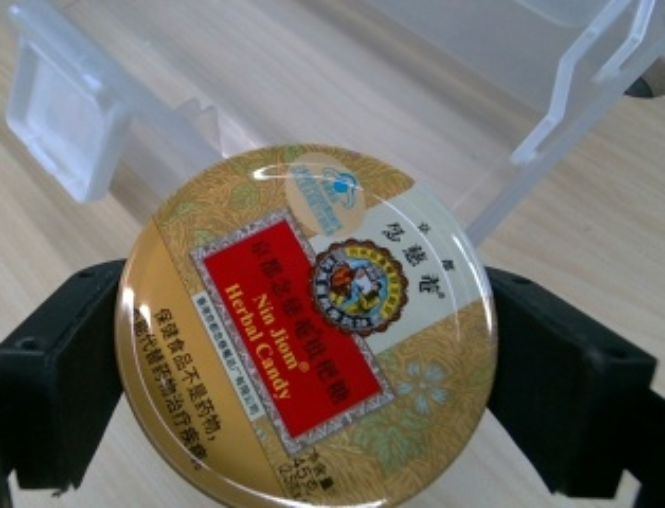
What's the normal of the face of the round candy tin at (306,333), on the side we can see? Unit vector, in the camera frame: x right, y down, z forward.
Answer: x=0.15, y=-0.28, z=-0.95
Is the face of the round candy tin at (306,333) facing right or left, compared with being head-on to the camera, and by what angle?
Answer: Right by 5°
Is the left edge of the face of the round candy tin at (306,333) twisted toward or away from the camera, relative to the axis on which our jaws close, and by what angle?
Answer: Away by 2°
